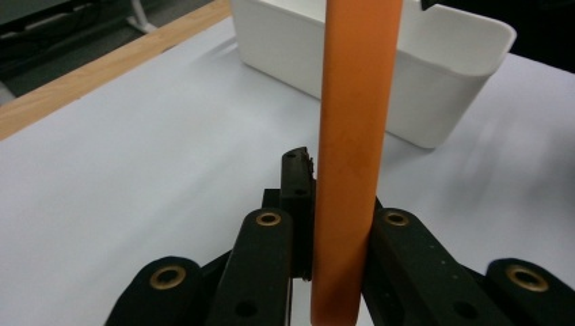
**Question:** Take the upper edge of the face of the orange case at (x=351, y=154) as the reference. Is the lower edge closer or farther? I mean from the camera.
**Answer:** farther

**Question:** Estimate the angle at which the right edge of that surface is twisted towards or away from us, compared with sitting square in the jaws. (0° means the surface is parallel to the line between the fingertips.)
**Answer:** 6 degrees towards

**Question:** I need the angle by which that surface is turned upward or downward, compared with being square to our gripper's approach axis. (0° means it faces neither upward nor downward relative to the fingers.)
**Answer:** 2 degrees down

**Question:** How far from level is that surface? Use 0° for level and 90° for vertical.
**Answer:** 58 degrees

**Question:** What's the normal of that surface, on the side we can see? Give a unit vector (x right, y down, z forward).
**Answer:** x=-0.11, y=0.34, z=-0.94

